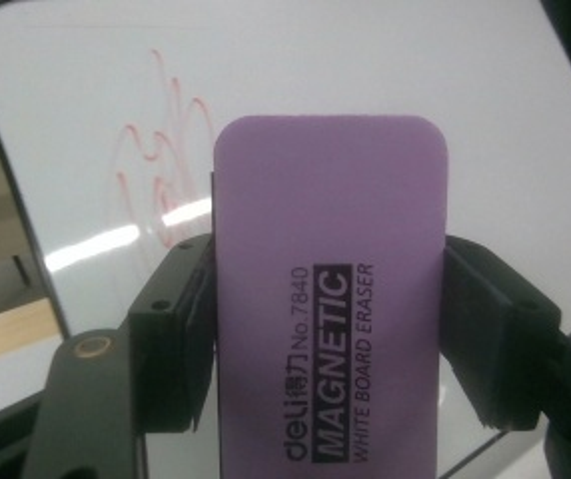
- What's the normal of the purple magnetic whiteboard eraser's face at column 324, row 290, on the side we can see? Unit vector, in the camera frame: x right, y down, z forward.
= x=-0.05, y=0.00, z=-1.00
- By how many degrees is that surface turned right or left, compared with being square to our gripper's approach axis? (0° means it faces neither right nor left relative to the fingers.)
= Left by 3°
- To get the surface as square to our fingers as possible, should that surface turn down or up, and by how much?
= Turn it down by 18°
